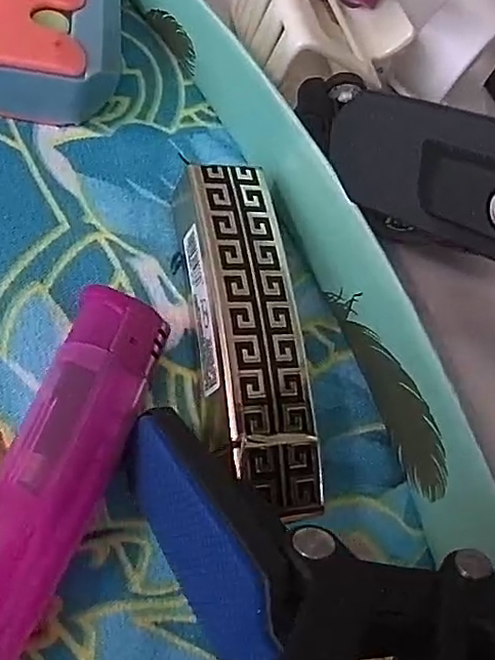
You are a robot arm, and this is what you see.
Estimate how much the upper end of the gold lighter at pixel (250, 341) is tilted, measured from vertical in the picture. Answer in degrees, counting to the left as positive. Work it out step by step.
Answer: Ends: upper (212, 159); lower (270, 524)
Result: 9
